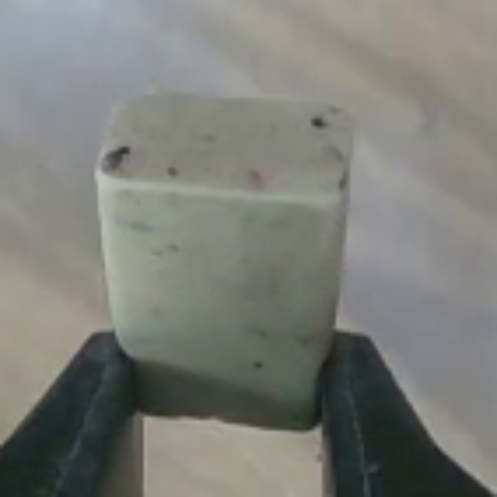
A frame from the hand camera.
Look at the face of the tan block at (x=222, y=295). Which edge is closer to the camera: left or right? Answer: The right edge.
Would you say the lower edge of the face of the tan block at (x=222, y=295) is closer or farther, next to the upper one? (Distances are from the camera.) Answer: Farther.
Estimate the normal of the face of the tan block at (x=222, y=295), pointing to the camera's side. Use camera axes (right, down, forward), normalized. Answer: x=-0.13, y=0.68, z=-0.72
